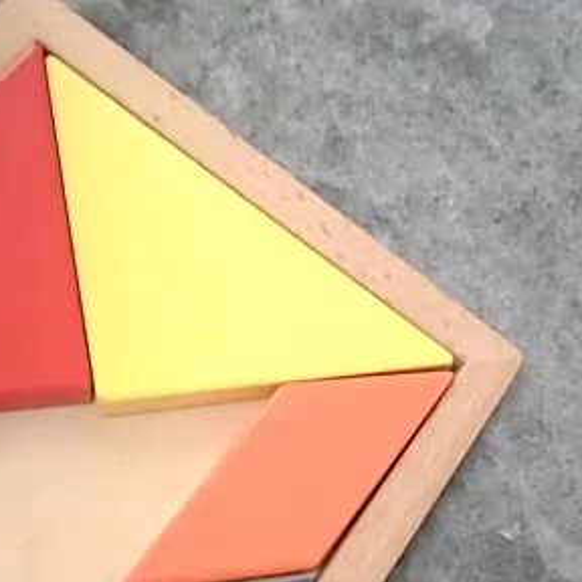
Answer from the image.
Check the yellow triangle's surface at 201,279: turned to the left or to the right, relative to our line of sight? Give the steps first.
Normal (right, down, forward): [0.22, -0.41, -0.89]
Result: right
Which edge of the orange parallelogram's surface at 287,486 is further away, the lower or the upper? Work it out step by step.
Normal (right, down, forward): [0.19, -0.41, -0.89]
Result: upper
